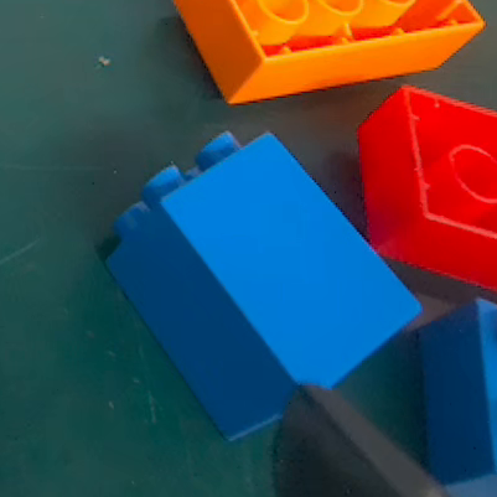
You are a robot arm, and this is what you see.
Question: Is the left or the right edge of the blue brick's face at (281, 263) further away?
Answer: Right.

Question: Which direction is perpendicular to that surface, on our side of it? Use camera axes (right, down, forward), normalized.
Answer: x=0.47, y=-0.35, z=-0.81

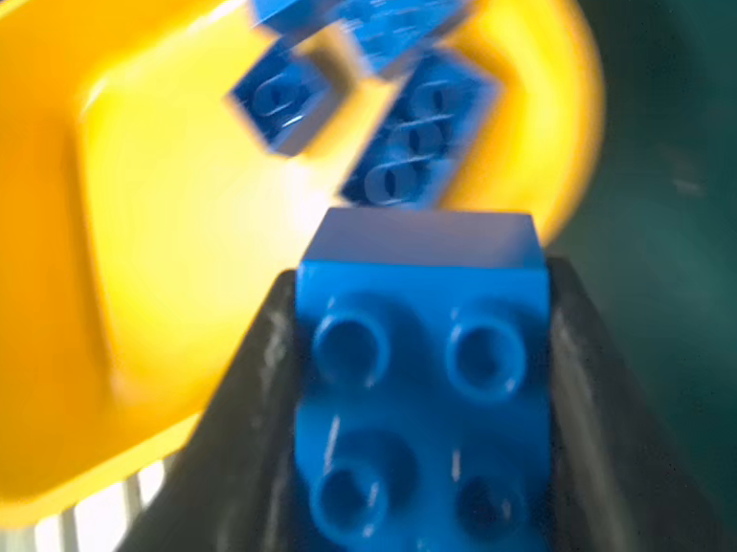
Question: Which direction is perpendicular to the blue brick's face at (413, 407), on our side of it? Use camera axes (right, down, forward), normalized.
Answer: x=-0.06, y=0.31, z=-0.95

